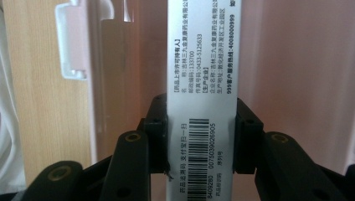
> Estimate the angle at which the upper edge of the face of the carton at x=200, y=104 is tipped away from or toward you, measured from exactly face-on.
toward me by 10 deg
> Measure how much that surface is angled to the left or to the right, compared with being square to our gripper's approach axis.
to the left by 1 deg
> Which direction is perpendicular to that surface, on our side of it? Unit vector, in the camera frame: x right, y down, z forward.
[-0.01, 0.15, -0.99]
